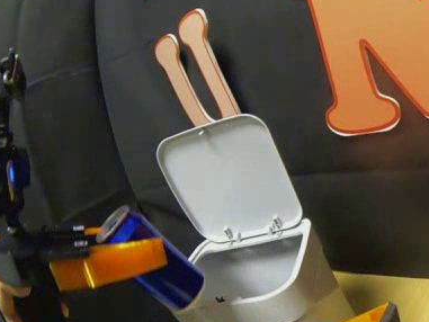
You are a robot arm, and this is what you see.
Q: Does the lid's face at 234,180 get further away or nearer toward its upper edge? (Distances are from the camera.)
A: Nearer
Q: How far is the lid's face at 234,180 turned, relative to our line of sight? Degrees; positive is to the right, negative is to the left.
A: -21
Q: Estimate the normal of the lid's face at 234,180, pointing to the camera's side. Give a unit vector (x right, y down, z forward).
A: (-0.38, 0.35, -0.86)
